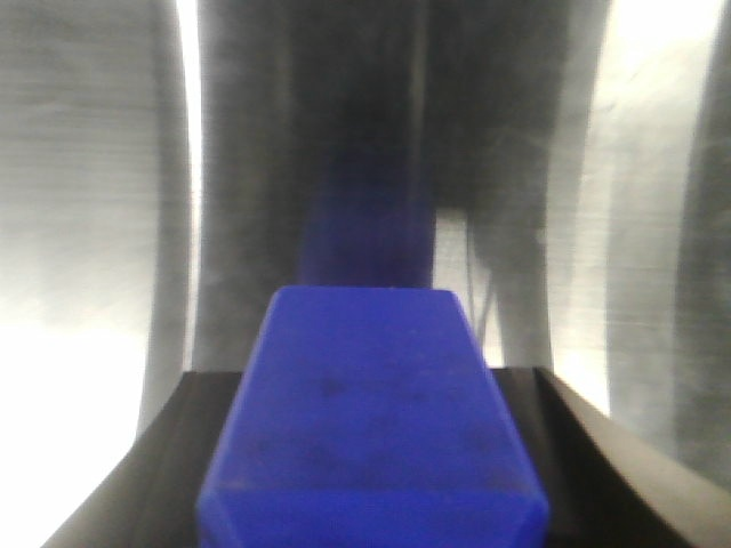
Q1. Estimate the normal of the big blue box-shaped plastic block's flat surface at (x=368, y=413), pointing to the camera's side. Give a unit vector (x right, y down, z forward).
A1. [0.02, -0.90, -0.43]

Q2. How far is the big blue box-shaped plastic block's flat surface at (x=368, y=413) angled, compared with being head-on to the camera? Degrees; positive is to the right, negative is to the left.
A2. 2

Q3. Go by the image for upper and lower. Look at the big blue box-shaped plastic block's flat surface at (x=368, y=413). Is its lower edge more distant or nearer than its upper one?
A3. nearer

